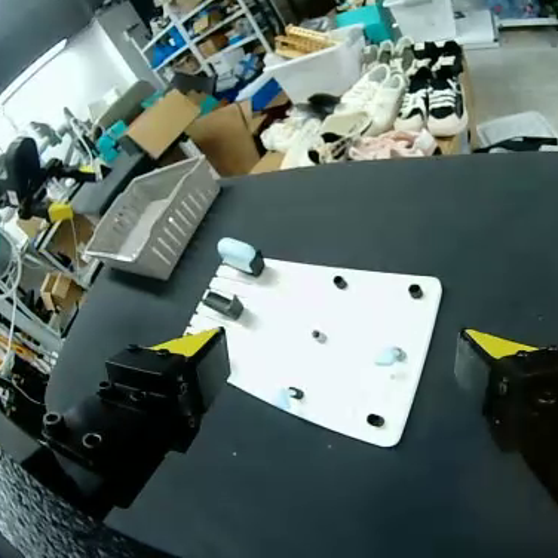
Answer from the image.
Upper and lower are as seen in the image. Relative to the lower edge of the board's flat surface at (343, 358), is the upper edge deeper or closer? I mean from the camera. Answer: deeper
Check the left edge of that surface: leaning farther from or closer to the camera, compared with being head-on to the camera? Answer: farther from the camera
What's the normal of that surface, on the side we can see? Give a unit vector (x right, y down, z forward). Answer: (-0.52, -0.50, -0.69)
